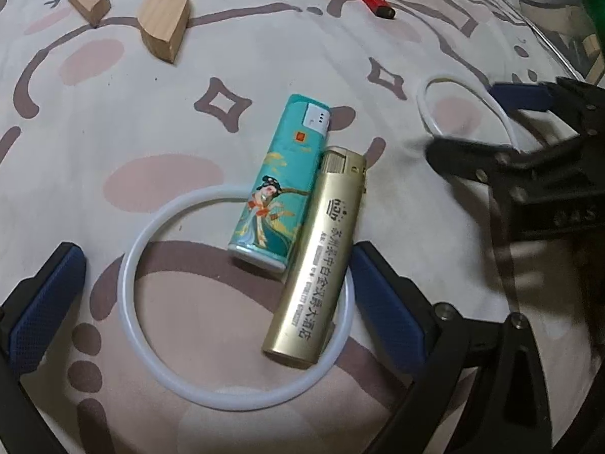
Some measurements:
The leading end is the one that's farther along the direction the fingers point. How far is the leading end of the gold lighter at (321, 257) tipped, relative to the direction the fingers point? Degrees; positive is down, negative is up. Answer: -42
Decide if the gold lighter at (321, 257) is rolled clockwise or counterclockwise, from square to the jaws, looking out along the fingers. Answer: clockwise
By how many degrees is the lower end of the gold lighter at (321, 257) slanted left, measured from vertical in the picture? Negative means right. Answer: 13
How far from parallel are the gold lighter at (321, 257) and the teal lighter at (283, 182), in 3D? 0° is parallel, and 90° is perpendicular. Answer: 5°
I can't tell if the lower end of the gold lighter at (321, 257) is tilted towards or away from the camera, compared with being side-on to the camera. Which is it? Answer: towards
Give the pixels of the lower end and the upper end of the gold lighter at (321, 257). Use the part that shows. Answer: (290, 364) and (341, 147)
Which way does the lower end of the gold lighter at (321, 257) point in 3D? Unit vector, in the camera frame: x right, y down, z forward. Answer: [-0.21, 0.89, -0.40]
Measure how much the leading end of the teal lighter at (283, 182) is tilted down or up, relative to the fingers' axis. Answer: up by 39°
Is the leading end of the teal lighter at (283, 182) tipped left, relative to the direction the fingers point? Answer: no
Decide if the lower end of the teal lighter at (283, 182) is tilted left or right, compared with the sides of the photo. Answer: left
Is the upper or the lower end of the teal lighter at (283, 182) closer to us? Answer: lower
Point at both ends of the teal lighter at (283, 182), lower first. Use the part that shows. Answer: (252, 264) and (310, 98)
